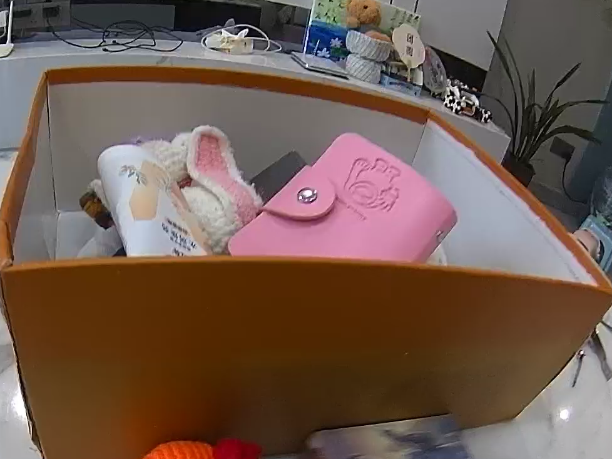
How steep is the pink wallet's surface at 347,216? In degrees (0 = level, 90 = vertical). 33 degrees
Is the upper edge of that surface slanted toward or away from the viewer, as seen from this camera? Away from the viewer
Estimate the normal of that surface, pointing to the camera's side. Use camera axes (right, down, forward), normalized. [-0.02, -0.50, -0.87]
